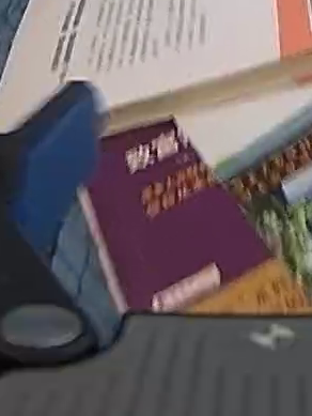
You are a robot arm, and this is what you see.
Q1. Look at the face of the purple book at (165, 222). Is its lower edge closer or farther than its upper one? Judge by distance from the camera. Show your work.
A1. Normal (right, down, forward): [-0.44, -0.54, -0.71]
Result: closer

